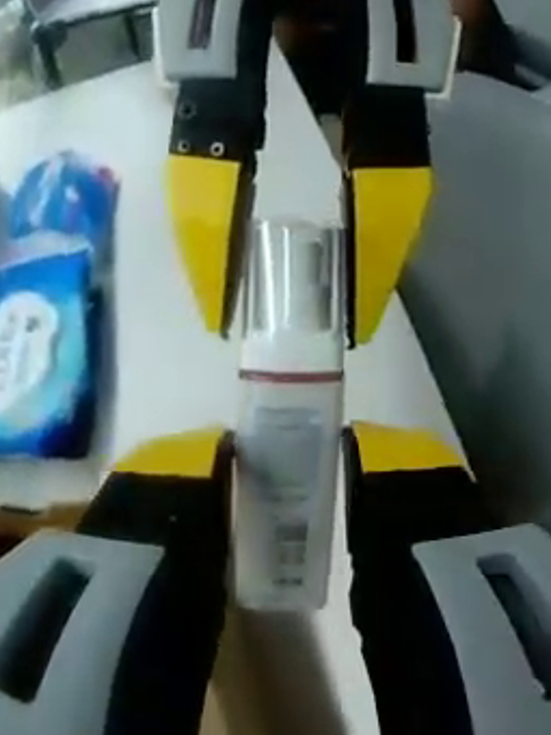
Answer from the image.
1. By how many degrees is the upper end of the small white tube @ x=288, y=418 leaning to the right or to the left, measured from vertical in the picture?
2 degrees to the right
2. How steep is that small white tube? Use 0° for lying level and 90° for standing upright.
34 degrees
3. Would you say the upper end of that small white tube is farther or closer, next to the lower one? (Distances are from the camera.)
Closer
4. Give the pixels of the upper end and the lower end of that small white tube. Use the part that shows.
x=295, y=222 and x=280, y=610
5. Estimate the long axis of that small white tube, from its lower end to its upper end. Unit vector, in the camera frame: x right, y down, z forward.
(0.04, -0.99, -0.12)
